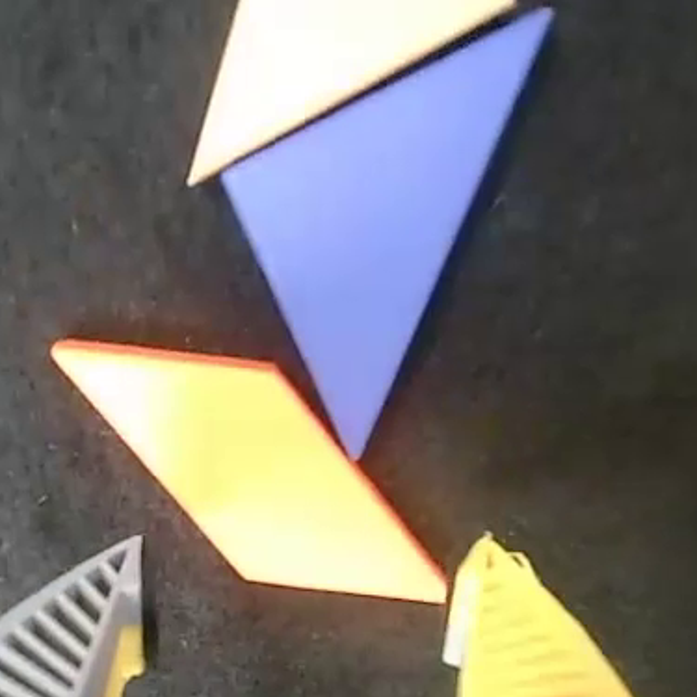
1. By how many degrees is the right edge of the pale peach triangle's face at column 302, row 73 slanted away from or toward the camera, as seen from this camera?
toward by 5°
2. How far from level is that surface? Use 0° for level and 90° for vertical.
7°
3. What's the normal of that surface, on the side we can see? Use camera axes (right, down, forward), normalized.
[-0.02, 0.19, -0.98]
